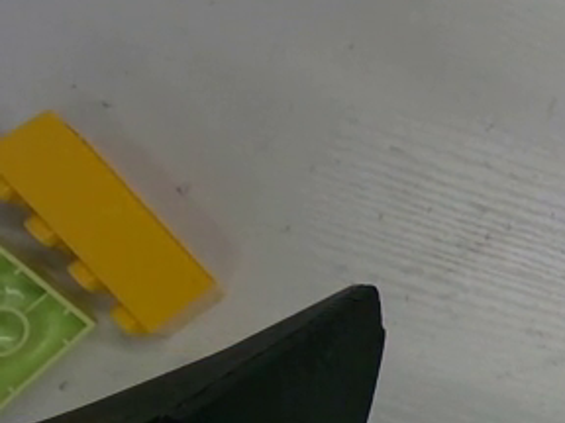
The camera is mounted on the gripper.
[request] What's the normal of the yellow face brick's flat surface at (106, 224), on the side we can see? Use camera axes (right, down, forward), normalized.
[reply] x=-0.05, y=-0.16, z=-0.98
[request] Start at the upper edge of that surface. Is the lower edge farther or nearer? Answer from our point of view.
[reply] Nearer.
